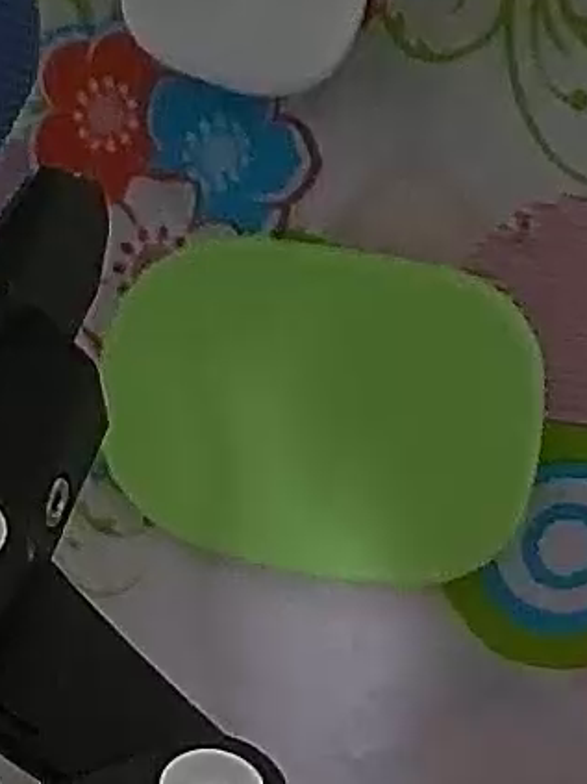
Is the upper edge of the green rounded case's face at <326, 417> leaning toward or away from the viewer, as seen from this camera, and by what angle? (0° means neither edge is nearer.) 7° toward
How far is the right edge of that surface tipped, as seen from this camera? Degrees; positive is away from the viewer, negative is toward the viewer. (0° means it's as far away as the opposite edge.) -9
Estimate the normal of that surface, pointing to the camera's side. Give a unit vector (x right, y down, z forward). [-0.19, 0.09, -0.98]
